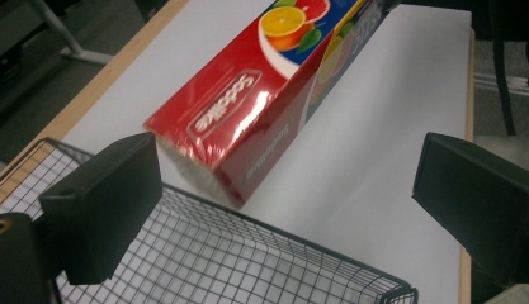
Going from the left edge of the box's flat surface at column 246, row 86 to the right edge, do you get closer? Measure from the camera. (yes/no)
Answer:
Yes.
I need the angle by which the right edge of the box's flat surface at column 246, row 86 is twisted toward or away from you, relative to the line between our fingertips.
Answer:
Toward by 4 deg.
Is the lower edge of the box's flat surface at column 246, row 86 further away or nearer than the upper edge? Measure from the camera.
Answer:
Nearer.
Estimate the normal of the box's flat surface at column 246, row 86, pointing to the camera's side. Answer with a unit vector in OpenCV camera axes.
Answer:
x=-0.08, y=-0.52, z=-0.85
